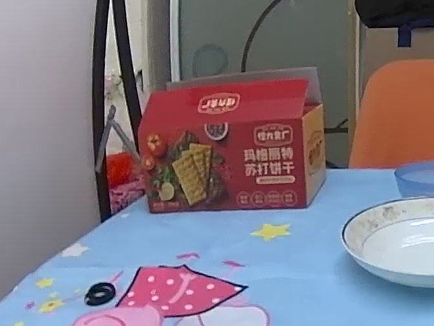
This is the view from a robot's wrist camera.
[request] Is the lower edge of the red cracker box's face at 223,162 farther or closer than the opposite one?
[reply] Farther
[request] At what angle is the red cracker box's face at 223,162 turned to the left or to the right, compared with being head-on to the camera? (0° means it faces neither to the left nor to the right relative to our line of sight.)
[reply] To the left by 22°
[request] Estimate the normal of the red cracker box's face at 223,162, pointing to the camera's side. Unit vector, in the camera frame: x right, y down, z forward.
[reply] x=-0.38, y=0.23, z=-0.89
